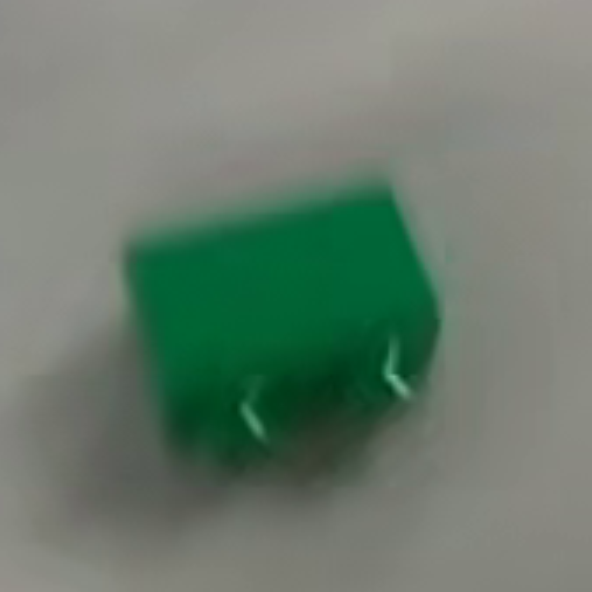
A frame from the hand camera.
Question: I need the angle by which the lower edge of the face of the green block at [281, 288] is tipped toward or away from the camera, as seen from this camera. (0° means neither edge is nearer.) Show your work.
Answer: Normal (right, down, forward): x=-0.06, y=-0.46, z=-0.89
Result: toward by 28 degrees

